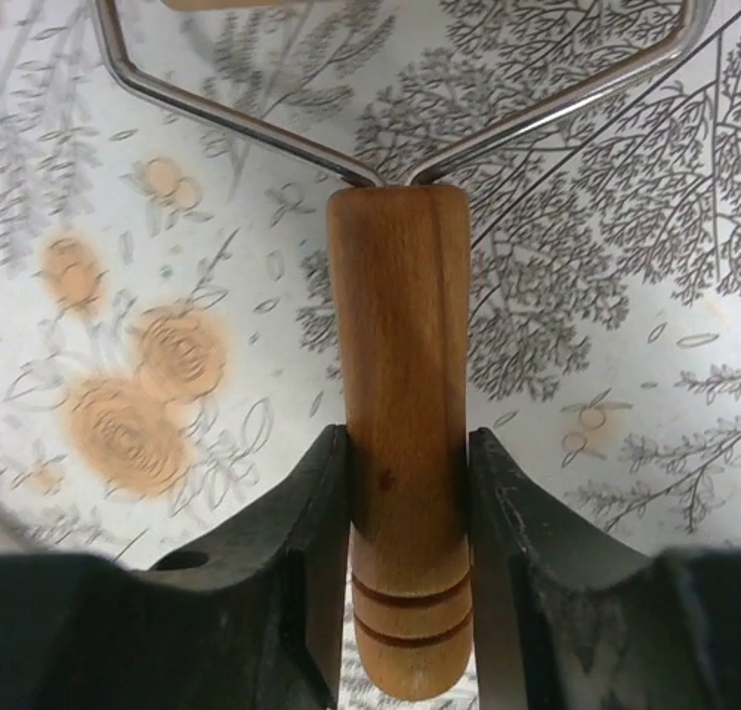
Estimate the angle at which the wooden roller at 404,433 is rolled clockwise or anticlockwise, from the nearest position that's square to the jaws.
Anticlockwise by 1 deg
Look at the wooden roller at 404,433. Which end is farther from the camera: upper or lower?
The lower end
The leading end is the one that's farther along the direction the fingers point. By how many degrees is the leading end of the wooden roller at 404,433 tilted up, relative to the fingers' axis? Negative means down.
54
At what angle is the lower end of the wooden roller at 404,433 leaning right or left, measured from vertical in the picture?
Right by 2 deg
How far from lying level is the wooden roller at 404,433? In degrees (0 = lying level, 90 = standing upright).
10 deg
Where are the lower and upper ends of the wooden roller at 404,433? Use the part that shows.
412,699 and 397,188
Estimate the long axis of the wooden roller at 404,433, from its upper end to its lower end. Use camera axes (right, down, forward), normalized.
(0.04, 0.97, 0.24)
